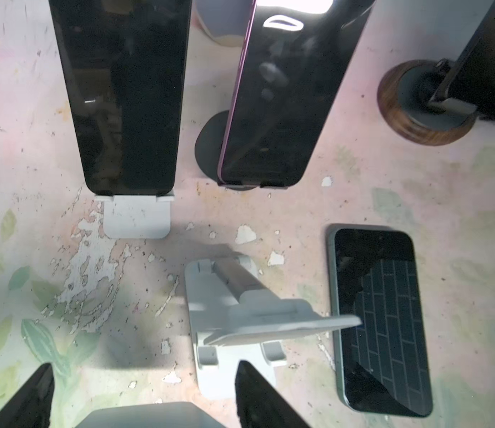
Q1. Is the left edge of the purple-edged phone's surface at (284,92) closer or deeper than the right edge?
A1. Closer

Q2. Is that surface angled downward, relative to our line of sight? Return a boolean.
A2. True

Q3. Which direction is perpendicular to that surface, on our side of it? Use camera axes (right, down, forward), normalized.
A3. x=0.30, y=0.52, z=-0.80

